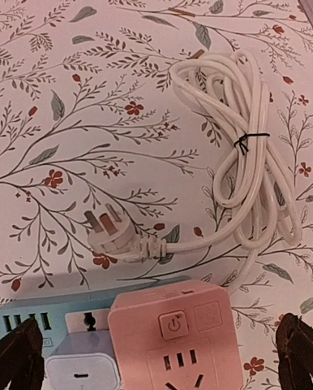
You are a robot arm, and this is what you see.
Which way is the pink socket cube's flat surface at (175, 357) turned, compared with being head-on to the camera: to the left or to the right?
Right

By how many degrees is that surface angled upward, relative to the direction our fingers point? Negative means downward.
40

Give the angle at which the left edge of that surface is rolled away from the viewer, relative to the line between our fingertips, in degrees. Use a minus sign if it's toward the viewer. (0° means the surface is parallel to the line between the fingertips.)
-5

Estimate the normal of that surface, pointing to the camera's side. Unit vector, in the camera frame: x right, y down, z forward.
(0.08, -0.25, -0.96)

